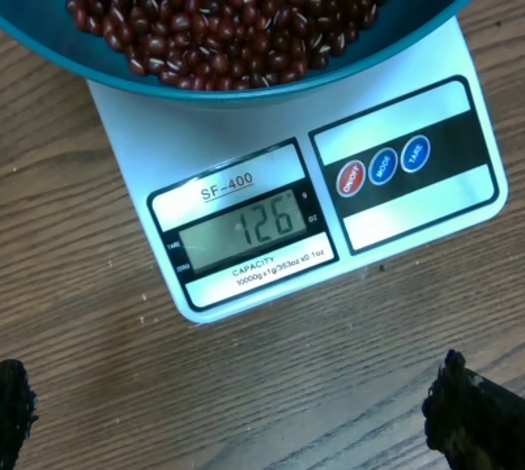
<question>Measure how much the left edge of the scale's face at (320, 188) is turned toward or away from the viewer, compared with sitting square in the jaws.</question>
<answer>0 deg.</answer>
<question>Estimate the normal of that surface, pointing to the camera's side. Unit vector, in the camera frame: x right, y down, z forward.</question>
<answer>[0.05, 0.13, -0.99]</answer>
